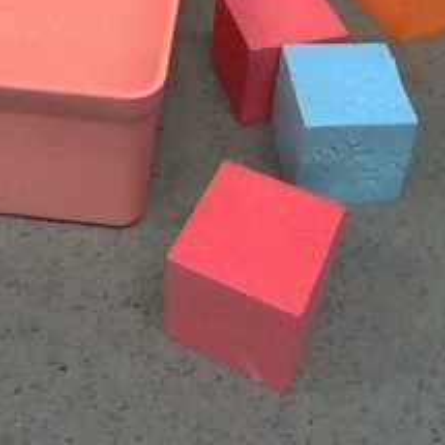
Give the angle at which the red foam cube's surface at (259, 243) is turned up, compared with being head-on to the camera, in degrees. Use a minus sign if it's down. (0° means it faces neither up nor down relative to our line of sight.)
37
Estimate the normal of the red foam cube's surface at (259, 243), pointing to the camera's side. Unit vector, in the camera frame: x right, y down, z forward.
(0.05, -0.62, -0.78)
